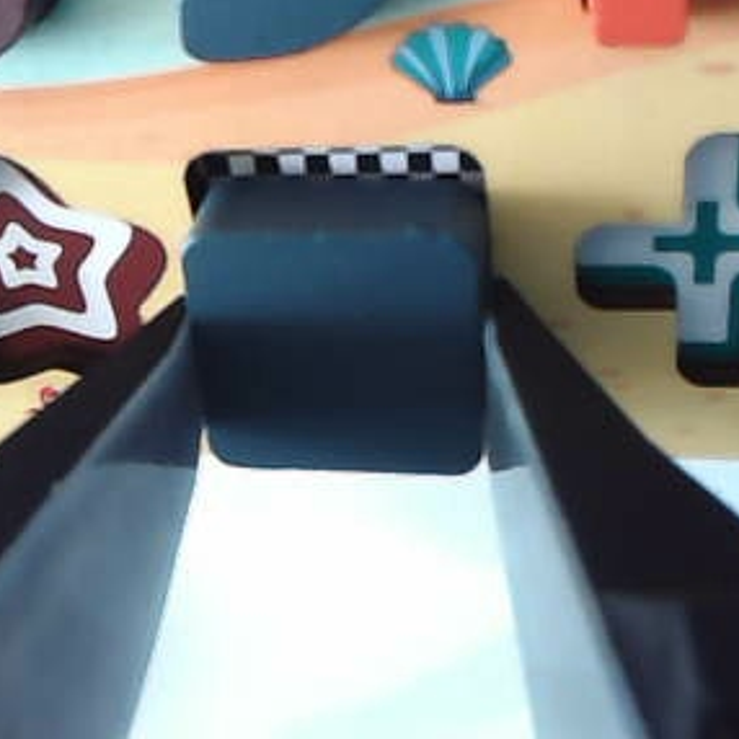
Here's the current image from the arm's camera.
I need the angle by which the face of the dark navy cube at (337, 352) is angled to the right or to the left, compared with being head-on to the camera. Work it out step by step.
Normal (right, down, forward): x=-0.10, y=0.58, z=-0.81
Result: 8° left

